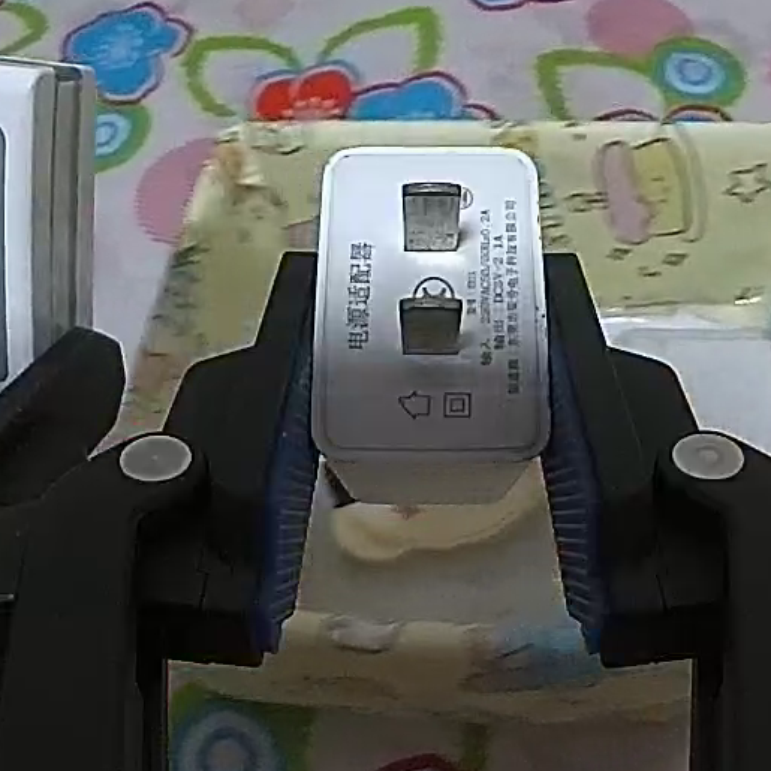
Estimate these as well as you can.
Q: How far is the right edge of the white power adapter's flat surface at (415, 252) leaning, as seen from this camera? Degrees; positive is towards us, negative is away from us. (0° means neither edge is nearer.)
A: 3
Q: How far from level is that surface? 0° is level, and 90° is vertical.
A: 19°
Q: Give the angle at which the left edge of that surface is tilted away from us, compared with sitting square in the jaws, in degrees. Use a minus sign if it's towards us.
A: 3
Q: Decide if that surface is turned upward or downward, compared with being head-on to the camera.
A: upward
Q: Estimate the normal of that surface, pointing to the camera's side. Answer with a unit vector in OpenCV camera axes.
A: (-0.08, -0.19, -0.98)
